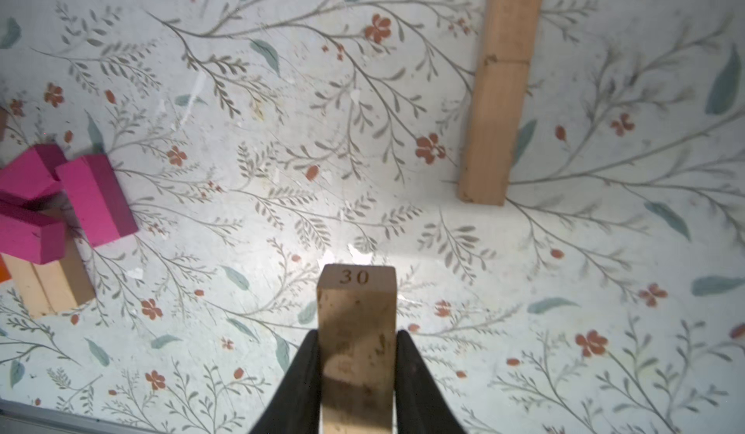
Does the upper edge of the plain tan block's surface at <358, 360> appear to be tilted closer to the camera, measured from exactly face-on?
yes
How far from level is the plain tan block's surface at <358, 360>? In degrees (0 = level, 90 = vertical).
5 degrees
